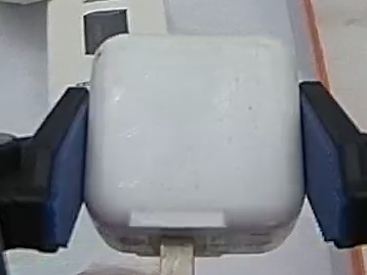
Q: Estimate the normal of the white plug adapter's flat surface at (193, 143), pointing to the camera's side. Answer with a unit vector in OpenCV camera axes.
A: x=0.05, y=-0.43, z=-0.90
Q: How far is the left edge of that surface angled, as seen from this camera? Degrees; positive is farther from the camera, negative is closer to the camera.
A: -4
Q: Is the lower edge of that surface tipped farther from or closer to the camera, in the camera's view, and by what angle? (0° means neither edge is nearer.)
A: Closer by 25°
